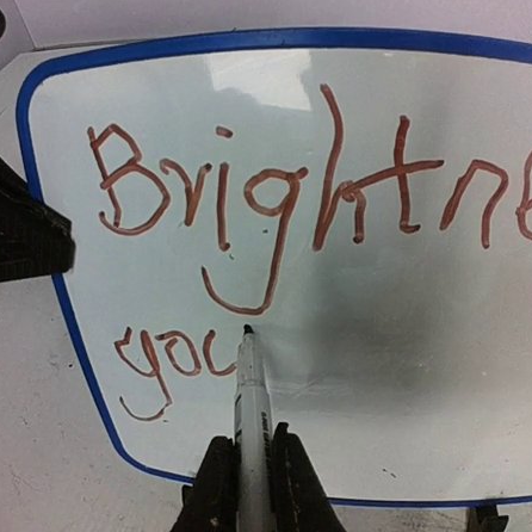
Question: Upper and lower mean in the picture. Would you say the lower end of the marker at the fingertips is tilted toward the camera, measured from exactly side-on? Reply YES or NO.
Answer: YES

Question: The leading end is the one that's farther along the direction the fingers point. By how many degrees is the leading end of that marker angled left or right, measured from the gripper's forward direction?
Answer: left by 1 degree

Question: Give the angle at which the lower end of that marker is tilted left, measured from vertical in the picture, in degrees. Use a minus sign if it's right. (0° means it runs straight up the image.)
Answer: -2

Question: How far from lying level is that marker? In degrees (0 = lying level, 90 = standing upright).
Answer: 38 degrees

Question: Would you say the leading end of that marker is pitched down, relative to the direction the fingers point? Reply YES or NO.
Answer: YES

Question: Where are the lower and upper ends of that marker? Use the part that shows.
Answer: <257, 531> and <250, 324>

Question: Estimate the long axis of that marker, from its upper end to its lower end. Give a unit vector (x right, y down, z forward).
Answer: (0.05, 0.32, -0.95)

